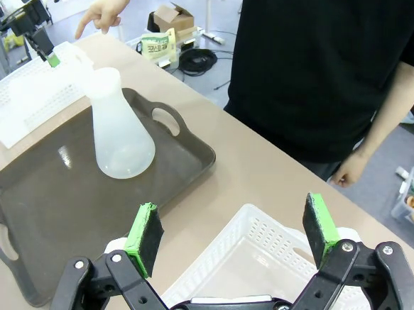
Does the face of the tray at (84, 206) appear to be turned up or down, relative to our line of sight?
Up
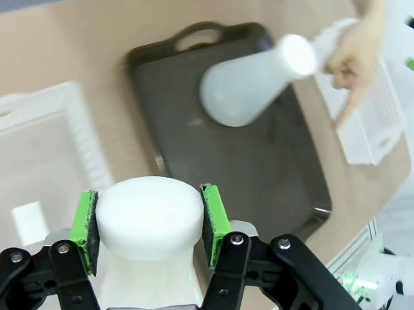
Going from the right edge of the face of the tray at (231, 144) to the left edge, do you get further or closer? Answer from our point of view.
Closer
